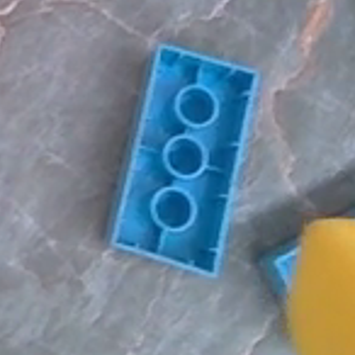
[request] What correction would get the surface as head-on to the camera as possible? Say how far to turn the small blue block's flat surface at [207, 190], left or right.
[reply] turn it left by 3°
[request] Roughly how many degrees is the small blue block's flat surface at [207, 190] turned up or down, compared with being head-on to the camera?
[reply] up by 6°
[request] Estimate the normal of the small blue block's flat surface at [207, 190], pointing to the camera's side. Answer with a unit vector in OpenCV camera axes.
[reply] (0.02, -0.12, -0.99)
